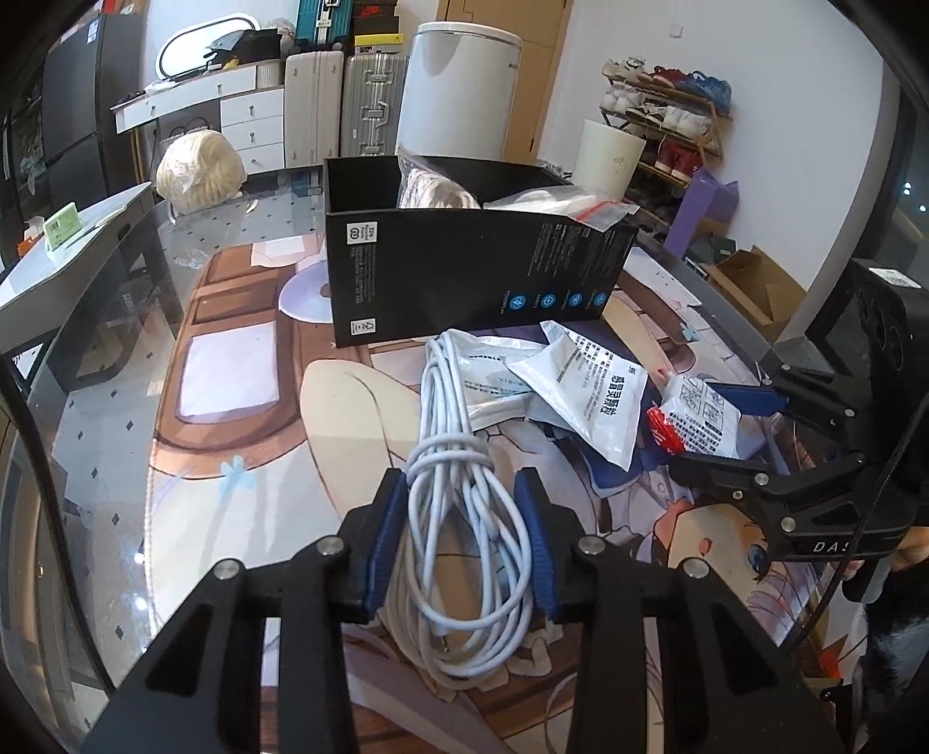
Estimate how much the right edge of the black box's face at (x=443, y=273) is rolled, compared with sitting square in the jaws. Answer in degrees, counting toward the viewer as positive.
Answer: -18
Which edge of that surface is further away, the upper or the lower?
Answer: the lower edge
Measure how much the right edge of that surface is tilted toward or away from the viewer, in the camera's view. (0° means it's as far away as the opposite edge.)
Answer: away from the viewer by 19 degrees
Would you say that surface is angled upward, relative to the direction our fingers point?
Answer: no
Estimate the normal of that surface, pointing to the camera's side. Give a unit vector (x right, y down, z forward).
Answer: (0.32, 0.72, -0.61)
